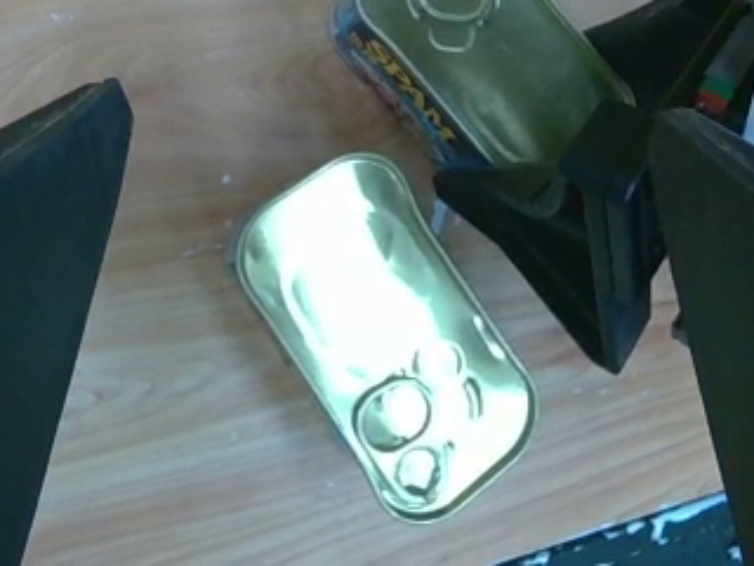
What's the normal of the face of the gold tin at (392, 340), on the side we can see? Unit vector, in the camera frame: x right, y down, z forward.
(0.28, 0.07, -0.96)
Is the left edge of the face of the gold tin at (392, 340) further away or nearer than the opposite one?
Nearer.
